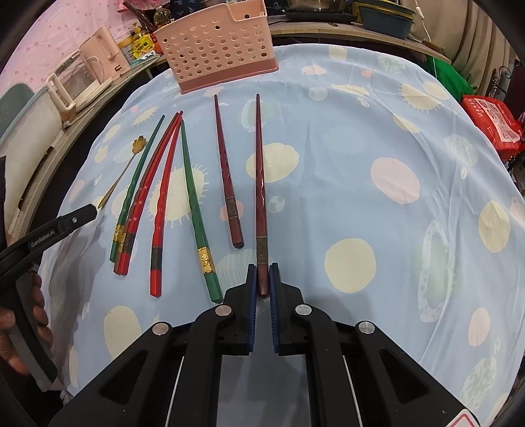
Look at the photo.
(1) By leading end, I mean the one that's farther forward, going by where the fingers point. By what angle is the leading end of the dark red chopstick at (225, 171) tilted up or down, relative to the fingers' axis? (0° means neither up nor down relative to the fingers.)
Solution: 45° up
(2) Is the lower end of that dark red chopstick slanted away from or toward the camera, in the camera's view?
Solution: Toward
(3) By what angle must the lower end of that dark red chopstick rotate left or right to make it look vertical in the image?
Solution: Turn it 9° left
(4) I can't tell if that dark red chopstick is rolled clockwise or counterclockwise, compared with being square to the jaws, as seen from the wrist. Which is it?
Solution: Counterclockwise
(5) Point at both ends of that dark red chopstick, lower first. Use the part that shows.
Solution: (239, 248) and (215, 94)
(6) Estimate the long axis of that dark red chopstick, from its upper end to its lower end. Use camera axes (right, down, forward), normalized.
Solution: [0.22, 0.82, -0.52]
